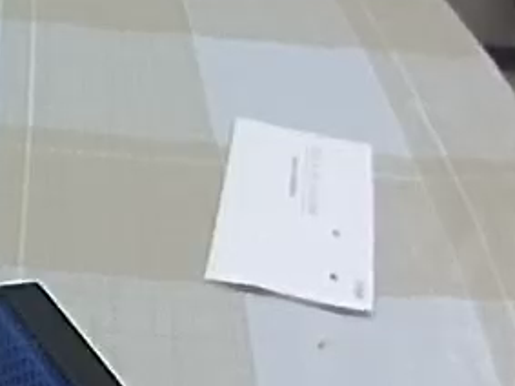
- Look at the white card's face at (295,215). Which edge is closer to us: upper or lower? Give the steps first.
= Normal (right, down, forward): (0.21, -0.83, -0.51)
Result: the lower edge
